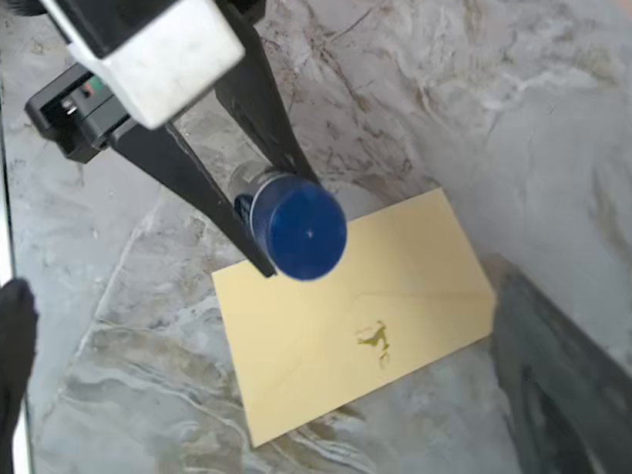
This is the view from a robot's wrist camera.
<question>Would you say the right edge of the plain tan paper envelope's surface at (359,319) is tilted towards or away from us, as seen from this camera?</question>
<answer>Away.</answer>
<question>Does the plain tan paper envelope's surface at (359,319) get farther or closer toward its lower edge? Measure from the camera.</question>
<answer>Closer.</answer>
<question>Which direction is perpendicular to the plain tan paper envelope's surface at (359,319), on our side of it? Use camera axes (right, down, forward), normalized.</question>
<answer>(0.18, -0.27, -0.94)</answer>
